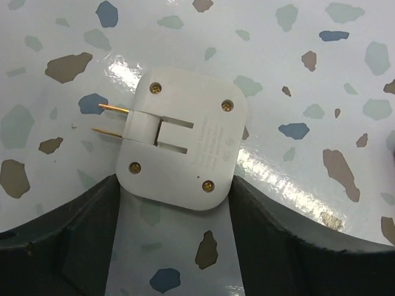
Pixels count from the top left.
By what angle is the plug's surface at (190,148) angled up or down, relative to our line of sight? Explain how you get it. Normal (right, down, forward): (0.03, -0.08, -1.00)
Result: 4 degrees up.
